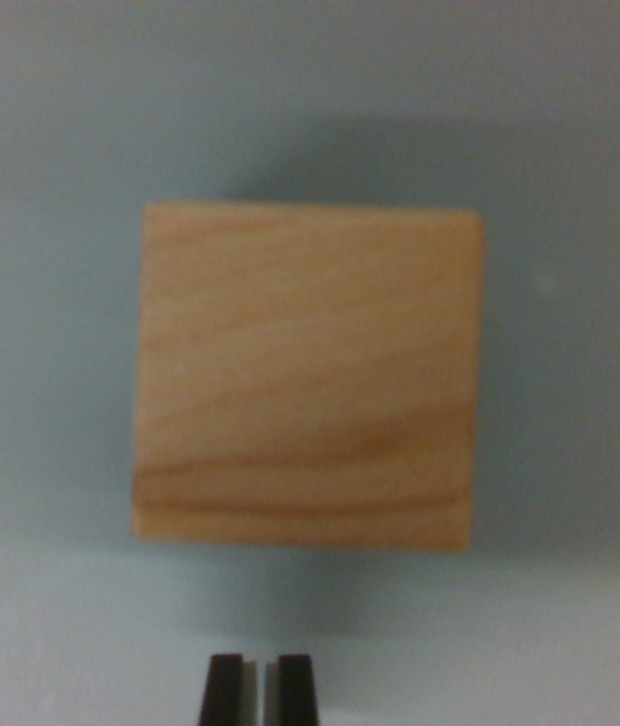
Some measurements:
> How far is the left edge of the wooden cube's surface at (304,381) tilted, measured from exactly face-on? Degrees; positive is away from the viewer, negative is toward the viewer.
-2
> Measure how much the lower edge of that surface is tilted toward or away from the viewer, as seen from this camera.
4 deg away
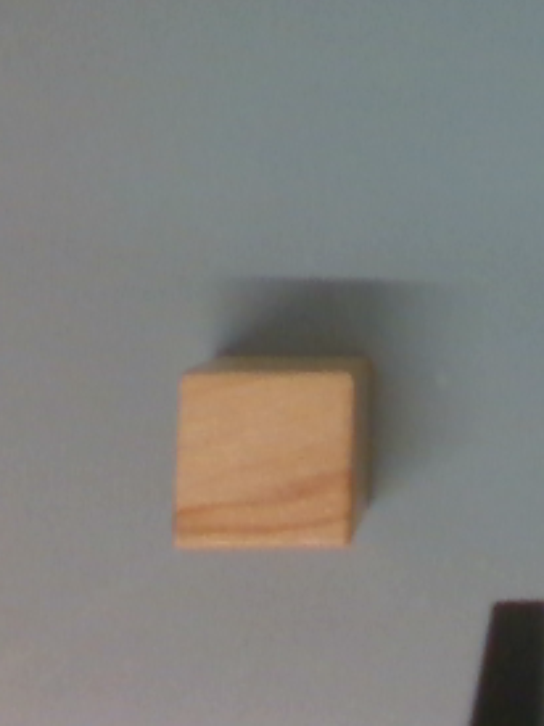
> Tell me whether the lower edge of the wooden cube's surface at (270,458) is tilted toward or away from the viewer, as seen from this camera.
Away
